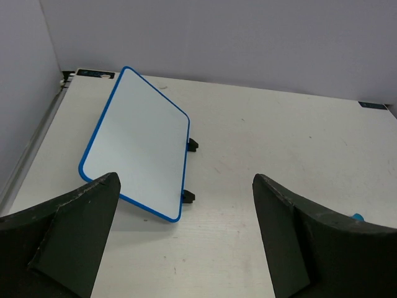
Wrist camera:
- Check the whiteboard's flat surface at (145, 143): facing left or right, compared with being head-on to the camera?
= Right
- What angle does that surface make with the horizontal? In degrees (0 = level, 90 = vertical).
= 39°
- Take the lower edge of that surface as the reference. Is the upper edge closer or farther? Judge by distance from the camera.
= Farther
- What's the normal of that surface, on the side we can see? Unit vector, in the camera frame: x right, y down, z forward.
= [0.75, -0.39, -0.54]
